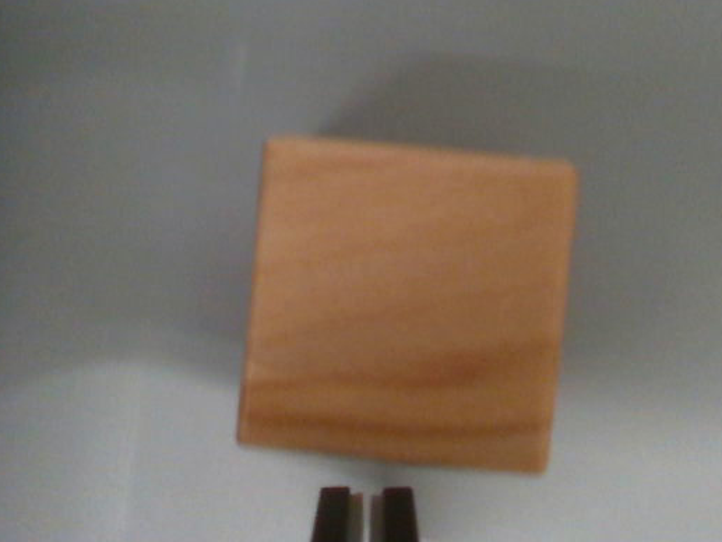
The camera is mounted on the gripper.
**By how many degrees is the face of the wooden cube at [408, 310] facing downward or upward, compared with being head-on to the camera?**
9 deg down

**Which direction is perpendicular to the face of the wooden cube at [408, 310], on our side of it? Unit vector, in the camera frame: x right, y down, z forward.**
[-0.03, 0.12, -0.99]

